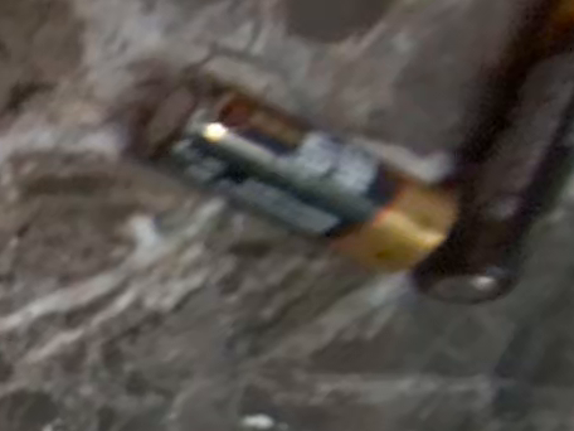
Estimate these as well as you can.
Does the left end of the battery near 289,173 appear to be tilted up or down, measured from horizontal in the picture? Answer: Up
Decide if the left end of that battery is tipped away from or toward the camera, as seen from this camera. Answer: Toward
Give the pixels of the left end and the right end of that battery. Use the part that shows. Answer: 154,107 and 438,245
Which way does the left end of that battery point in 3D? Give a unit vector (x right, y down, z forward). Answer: x=-0.67, y=-0.44, z=-0.60
